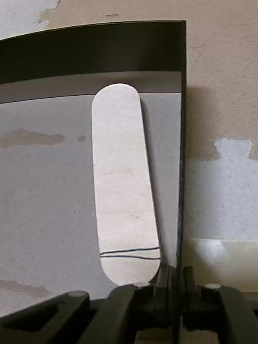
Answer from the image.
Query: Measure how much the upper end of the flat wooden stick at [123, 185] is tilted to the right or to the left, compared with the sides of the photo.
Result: left by 5 deg
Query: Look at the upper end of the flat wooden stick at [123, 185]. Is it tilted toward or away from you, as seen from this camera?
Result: away
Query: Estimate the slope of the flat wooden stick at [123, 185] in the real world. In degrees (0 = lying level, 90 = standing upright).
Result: 0 deg
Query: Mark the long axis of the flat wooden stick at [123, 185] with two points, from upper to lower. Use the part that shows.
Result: [117, 84] and [134, 286]
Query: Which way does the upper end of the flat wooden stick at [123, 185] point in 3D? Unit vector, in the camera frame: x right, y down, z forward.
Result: x=-0.08, y=-0.91, z=0.41
